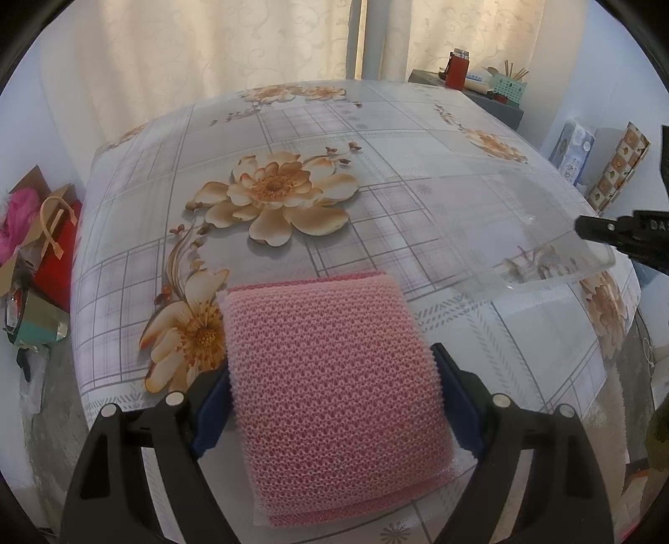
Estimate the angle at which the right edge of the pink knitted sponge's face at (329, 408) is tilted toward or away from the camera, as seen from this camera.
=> 7 degrees away
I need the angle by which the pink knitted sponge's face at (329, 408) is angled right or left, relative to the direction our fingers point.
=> 10 degrees right
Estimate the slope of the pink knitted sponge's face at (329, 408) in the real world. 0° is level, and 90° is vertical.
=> 7 degrees
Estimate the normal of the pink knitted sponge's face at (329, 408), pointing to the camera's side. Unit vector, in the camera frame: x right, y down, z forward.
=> [0.14, -0.48, -0.86]
